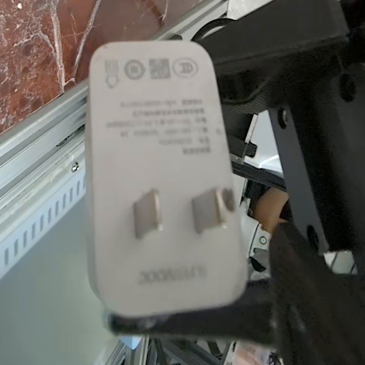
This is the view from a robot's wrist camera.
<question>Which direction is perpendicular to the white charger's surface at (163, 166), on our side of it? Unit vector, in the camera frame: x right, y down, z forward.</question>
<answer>x=0.22, y=-0.16, z=-0.96</answer>
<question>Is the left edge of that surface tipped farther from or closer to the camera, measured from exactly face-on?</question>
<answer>Closer.</answer>
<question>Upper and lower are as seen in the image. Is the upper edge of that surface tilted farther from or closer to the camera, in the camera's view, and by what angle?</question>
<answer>Farther by 11°.</answer>
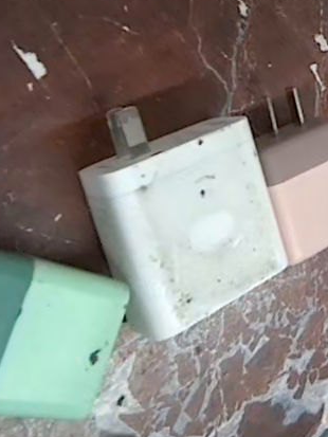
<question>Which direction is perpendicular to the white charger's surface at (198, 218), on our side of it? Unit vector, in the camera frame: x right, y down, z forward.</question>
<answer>x=0.40, y=0.08, z=-0.91</answer>
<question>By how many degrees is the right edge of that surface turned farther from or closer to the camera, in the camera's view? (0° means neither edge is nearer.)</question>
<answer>Farther by 26°.</answer>
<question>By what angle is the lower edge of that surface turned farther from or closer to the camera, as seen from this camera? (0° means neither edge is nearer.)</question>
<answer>Farther by 5°.</answer>
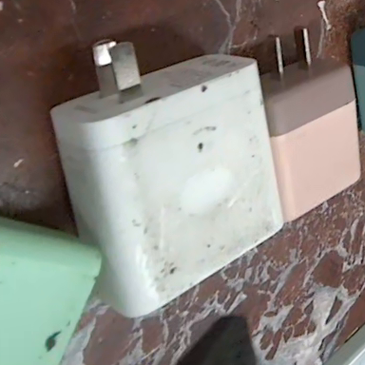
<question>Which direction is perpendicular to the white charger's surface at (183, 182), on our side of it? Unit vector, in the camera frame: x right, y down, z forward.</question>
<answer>x=0.50, y=0.21, z=-0.84</answer>
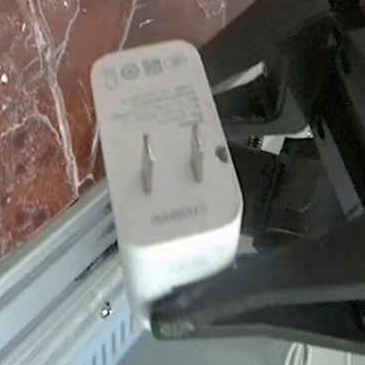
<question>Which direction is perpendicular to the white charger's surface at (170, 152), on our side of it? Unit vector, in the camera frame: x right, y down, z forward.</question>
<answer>x=-0.01, y=-0.45, z=-0.89</answer>
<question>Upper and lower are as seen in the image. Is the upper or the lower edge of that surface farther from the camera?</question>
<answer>Upper.</answer>
